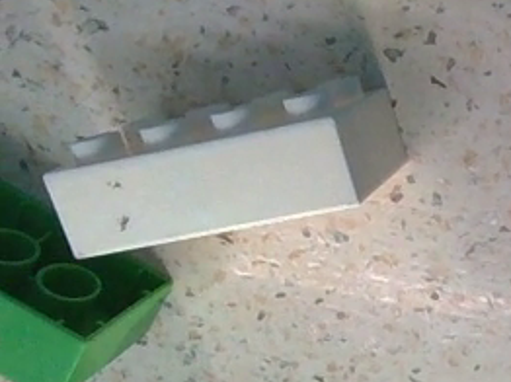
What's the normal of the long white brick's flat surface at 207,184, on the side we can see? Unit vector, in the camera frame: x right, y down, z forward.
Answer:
x=-0.46, y=0.30, z=-0.84
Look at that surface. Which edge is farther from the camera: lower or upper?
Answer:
Lower.
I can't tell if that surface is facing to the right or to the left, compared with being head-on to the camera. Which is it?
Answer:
Left.
